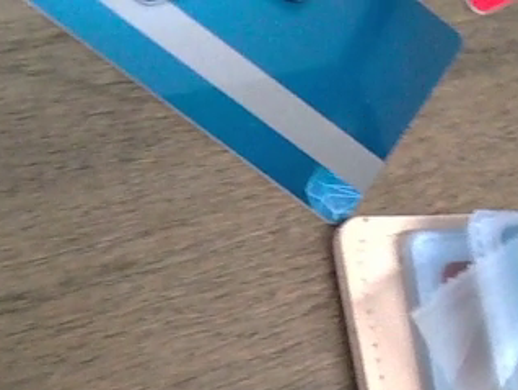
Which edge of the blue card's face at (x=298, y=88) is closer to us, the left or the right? the left edge
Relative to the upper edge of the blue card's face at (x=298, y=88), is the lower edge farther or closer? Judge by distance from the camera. closer
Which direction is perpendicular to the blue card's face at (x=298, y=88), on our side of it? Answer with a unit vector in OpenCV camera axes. x=0.23, y=-0.44, z=-0.87
